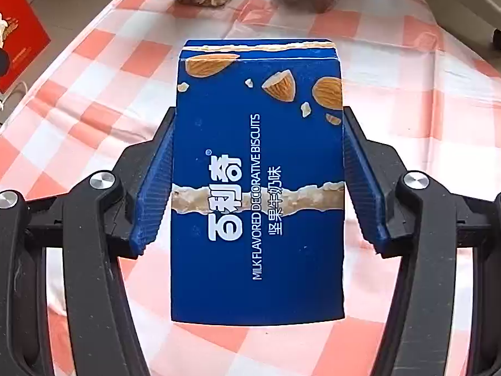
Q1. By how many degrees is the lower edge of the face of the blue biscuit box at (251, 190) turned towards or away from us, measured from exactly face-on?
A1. 0°

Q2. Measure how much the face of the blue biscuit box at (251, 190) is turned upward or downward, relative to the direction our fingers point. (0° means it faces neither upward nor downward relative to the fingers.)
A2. 41° up

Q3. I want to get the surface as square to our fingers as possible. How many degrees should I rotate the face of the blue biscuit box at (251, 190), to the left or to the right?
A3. turn it 1° left

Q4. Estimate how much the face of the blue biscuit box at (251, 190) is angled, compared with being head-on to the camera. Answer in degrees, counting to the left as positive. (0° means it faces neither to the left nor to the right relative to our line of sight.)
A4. 1

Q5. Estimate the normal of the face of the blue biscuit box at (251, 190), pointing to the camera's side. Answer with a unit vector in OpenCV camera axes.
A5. x=-0.02, y=-0.01, z=-1.00

